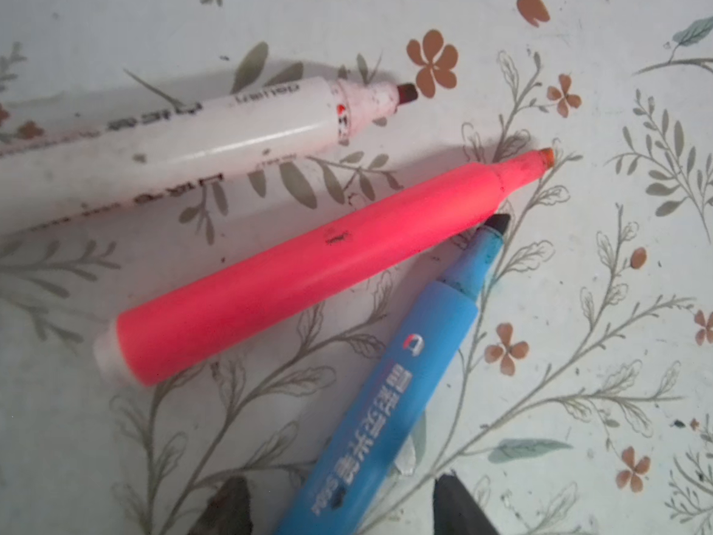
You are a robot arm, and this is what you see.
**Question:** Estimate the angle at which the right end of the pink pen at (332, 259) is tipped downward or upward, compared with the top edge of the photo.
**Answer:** up by 26 deg

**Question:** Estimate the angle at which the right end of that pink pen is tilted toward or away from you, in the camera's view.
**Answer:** away by 19 deg

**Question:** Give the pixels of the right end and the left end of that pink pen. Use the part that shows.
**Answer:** (552, 151) and (101, 372)

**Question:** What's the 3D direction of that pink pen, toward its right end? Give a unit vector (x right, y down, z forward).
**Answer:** x=0.87, y=-0.41, z=0.29

